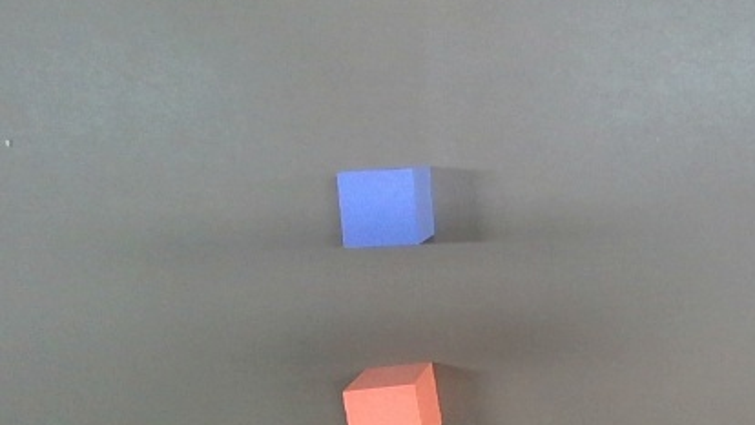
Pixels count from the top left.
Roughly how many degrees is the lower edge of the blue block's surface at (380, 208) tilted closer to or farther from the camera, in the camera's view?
7° farther from the camera

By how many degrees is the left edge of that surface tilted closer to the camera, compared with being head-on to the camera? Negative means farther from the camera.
-18

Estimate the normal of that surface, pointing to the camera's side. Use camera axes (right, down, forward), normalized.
(-0.31, 0.12, -0.94)

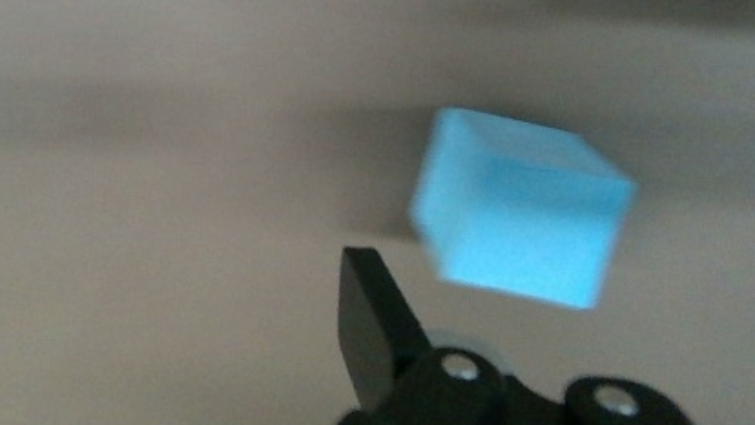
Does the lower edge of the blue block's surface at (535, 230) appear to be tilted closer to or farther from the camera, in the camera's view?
Farther from the camera

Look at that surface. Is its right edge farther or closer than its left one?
Farther

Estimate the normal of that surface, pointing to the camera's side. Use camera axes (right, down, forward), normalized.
(0.13, 0.33, -0.93)

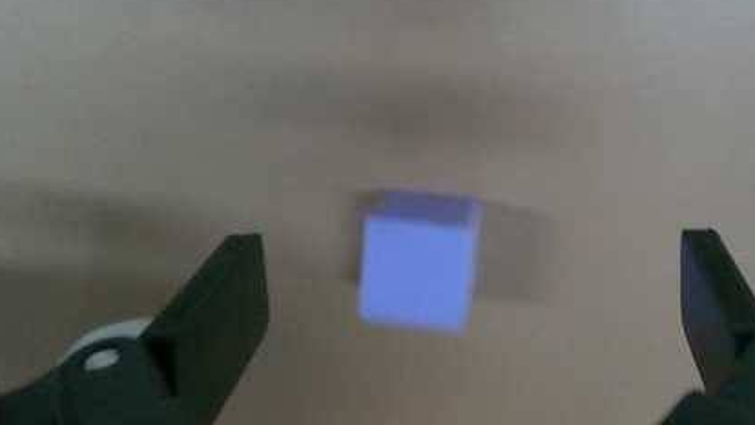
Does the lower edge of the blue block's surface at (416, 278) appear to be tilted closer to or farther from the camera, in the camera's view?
Farther from the camera

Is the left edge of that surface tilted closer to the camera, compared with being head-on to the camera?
No

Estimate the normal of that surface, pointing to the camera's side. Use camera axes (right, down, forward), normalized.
(-0.23, 0.31, -0.92)

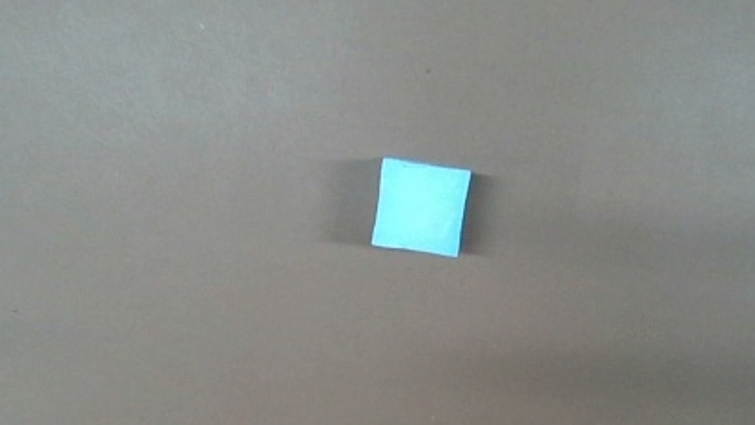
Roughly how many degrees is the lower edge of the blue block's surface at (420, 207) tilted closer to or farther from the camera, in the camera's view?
6° farther from the camera

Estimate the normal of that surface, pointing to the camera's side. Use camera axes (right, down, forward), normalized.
(-0.03, 0.11, -0.99)

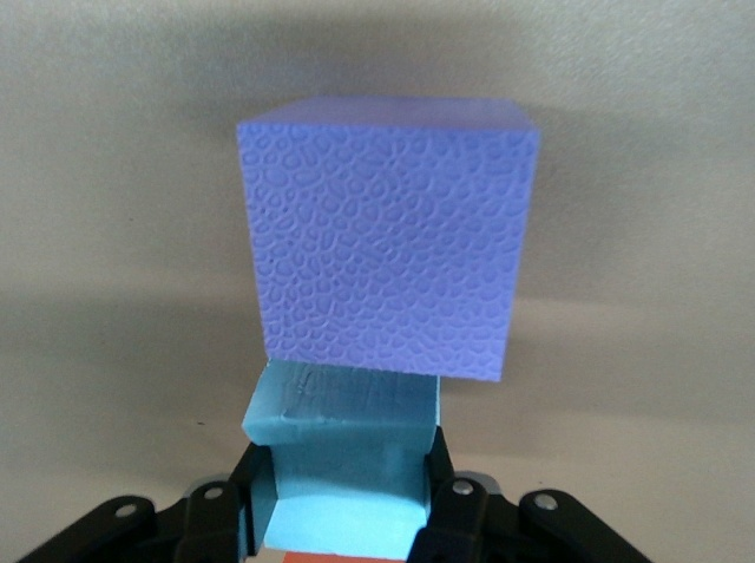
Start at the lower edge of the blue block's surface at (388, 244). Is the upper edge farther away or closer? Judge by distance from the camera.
Closer

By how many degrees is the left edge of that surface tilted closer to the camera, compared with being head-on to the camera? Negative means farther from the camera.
-9

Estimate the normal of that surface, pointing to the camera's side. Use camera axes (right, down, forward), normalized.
(-0.17, 0.46, -0.87)

